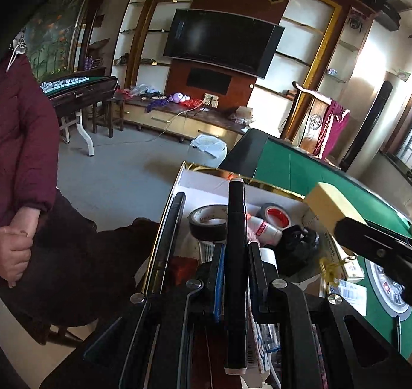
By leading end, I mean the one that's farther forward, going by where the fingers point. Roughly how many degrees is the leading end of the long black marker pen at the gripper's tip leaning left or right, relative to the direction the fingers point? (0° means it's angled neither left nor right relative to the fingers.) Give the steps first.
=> Ends: upper x=236, y=179; lower x=235, y=373
Axis, lower to upper (right, down, forward): (0.11, -0.75, 0.65)
Fingers: (0.14, -0.22, 0.97)
Result: 1° right
